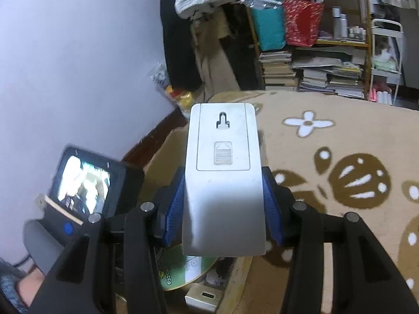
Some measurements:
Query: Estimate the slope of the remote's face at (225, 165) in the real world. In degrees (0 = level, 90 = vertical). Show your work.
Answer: Normal (right, down, forward): [-0.08, -0.45, -0.89]
Up: [-0.30, -0.66, -0.69]
Result: 21°
